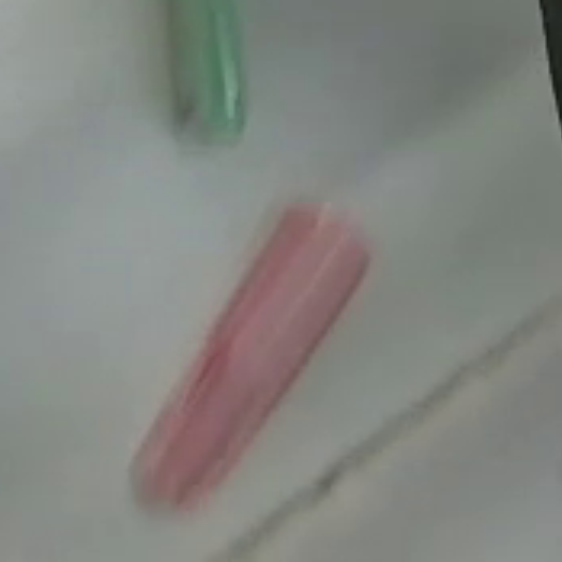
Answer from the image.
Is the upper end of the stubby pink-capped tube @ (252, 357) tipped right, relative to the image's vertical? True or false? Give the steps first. Ends: upper (345, 218); lower (151, 507)
Result: True
